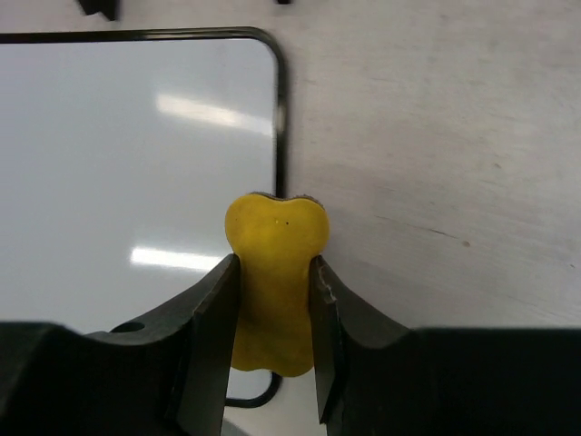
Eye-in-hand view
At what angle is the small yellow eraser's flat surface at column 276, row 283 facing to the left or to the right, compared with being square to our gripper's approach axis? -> 3 degrees left
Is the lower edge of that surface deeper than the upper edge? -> yes
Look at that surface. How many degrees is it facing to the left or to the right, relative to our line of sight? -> 5 degrees left
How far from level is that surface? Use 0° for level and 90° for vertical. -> 27 degrees
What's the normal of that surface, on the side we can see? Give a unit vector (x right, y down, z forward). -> x=-0.05, y=0.13, z=-0.99
